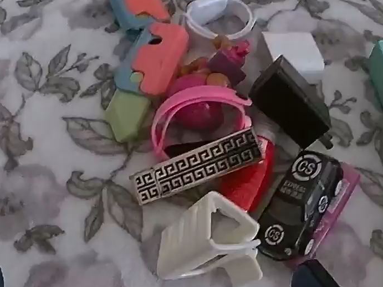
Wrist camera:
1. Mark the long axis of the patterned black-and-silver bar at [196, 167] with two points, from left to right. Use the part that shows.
[133, 191] and [258, 142]
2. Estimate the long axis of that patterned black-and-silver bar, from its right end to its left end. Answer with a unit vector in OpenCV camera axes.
[-0.91, 0.37, 0.16]
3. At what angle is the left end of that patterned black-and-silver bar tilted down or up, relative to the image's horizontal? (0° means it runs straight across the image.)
21 degrees down
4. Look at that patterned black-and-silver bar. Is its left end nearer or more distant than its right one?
More distant
